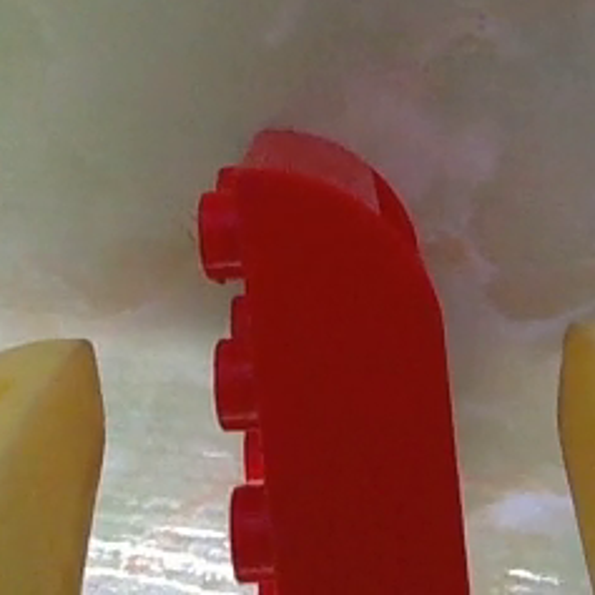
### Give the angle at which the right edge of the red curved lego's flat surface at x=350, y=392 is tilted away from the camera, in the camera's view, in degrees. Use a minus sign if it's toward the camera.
-1

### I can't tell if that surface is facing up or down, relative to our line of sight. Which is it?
down

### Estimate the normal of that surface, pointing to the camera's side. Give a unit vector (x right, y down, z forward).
x=-0.07, y=0.25, z=-0.97

